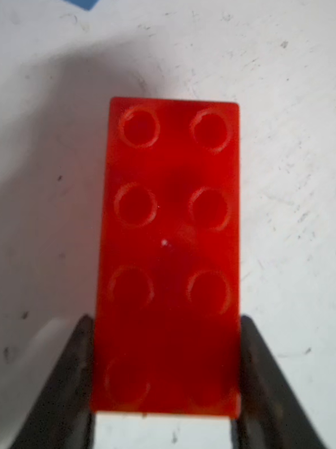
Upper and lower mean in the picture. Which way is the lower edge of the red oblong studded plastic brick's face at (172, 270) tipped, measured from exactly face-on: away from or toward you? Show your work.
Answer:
Normal (right, down, forward): x=0.05, y=0.08, z=-1.00
Result: Away
